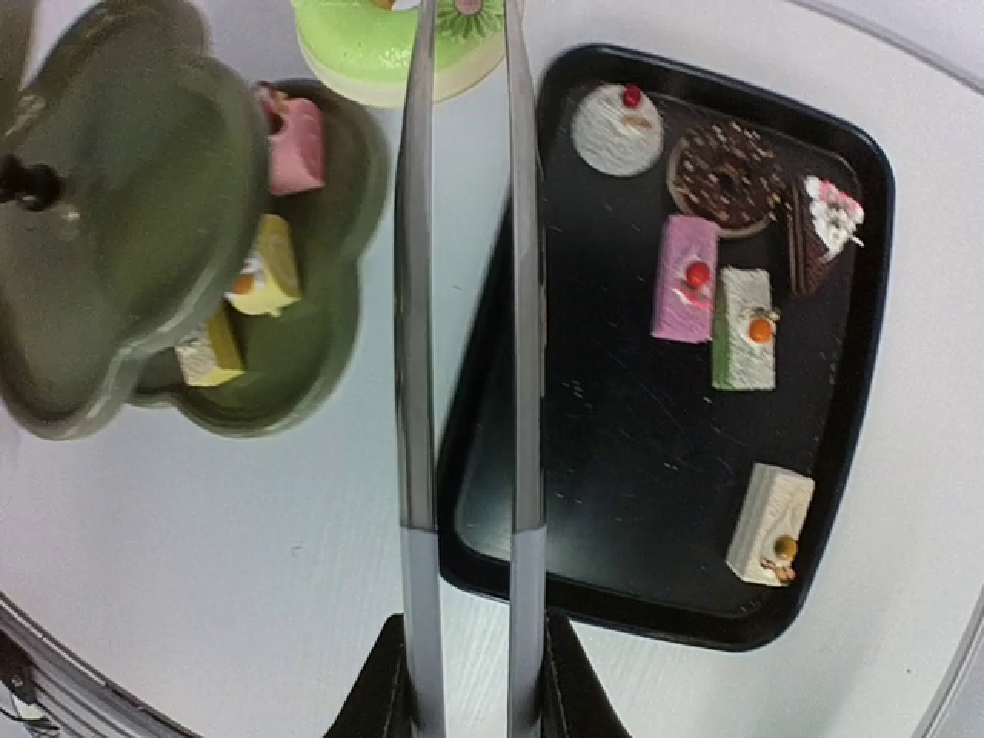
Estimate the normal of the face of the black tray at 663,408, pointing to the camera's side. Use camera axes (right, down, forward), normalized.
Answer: [-0.11, -0.02, -0.99]
